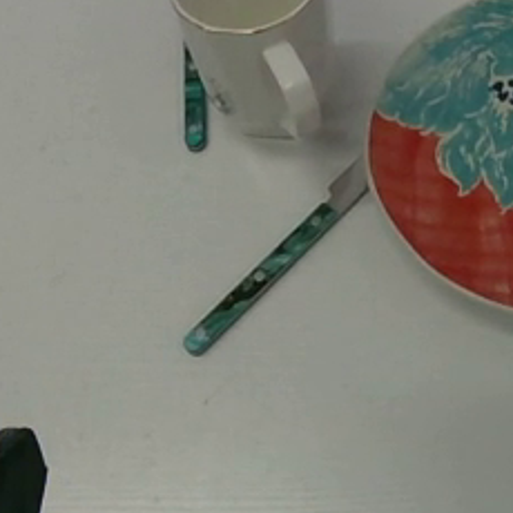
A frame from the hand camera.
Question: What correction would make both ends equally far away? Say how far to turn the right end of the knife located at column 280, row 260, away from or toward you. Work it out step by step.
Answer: Ends: right column 373, row 168; left column 188, row 351
Axis, left to right (right, down, forward): x=0.70, y=-0.68, z=0.23
Result: Turn it 14 degrees toward me

